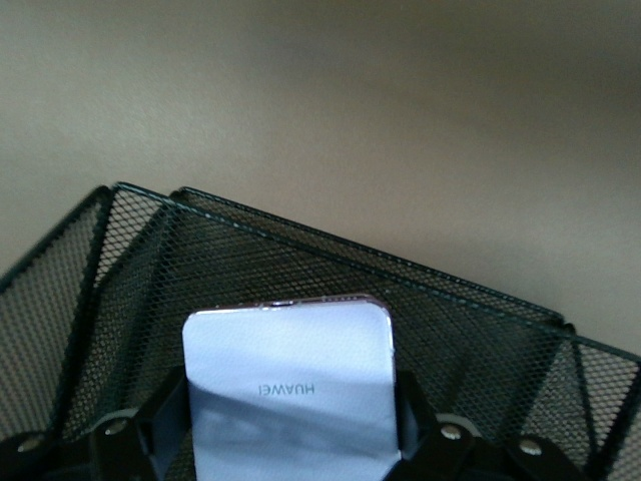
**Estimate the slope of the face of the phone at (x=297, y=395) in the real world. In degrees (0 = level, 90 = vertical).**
8°

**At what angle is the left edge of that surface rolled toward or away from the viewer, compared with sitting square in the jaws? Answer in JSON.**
{"direction": "away", "degrees": 4}

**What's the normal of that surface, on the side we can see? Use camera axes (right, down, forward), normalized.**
(-0.06, -0.05, -1.00)

